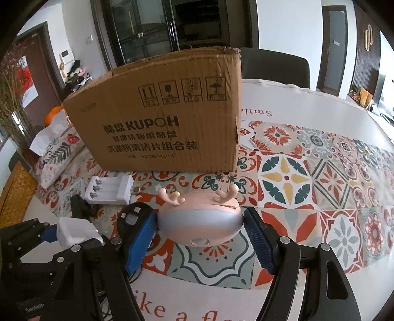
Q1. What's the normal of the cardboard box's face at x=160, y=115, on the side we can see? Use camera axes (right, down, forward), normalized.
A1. [-0.12, 0.74, -0.67]

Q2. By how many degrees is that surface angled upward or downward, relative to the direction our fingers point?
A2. 37° down

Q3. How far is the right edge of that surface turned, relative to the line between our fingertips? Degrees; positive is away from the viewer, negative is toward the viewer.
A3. -6

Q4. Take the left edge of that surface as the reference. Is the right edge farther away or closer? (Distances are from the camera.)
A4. closer

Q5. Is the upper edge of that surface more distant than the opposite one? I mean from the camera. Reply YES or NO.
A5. NO

